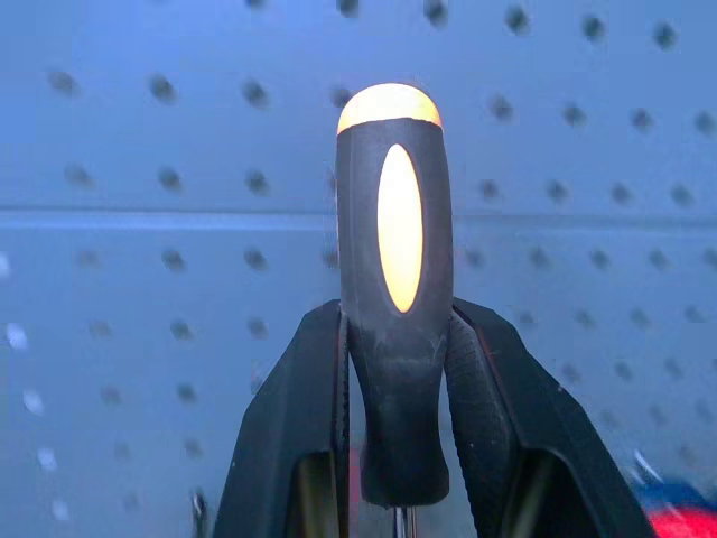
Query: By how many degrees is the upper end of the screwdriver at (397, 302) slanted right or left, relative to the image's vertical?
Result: 3° left
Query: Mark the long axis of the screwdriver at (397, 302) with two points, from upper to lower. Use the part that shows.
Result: (386, 84) and (407, 536)
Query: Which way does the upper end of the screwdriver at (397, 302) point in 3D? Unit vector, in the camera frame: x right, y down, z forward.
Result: [-0.04, -1.00, 0.04]
